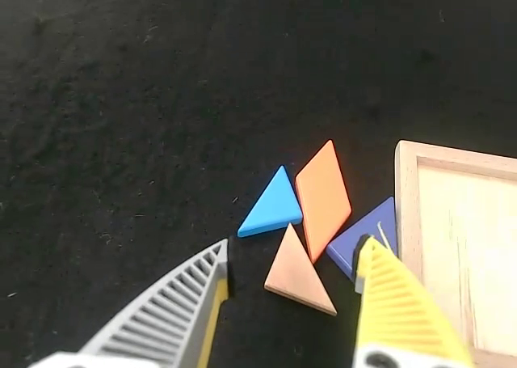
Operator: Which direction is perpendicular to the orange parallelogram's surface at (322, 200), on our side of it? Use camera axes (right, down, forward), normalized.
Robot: x=0.04, y=-0.49, z=-0.87
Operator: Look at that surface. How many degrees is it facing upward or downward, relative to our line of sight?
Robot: up by 27°
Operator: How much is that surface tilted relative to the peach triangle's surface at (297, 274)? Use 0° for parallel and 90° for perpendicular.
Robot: 3°
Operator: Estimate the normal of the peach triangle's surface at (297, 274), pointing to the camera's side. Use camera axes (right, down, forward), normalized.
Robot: x=0.04, y=-0.45, z=-0.89
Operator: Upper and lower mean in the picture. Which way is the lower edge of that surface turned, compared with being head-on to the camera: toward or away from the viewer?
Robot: toward
